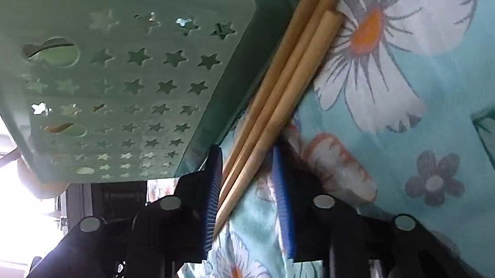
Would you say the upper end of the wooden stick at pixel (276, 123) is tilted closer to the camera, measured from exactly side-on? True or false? True.
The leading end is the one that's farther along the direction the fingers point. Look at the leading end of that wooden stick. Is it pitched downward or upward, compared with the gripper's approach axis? Downward.
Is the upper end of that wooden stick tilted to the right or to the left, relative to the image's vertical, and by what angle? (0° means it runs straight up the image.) 30 deg to the right.
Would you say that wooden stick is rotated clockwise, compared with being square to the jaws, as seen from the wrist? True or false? True.
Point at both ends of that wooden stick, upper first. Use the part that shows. (336, 11) and (211, 231)
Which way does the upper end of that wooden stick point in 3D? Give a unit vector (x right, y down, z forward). (0.34, -0.67, -0.66)
